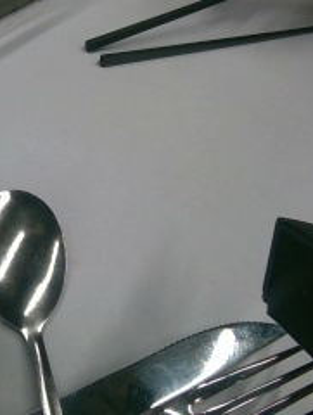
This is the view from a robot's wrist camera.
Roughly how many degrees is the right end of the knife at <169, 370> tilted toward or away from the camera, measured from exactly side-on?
30° away from the camera
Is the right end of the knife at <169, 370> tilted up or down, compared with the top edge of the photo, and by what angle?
21° up
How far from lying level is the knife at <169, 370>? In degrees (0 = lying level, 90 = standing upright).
2°
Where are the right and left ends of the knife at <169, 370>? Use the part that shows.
<281, 326> and <62, 411>
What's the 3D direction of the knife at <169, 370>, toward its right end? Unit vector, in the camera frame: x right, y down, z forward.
(0.82, -0.17, 0.55)
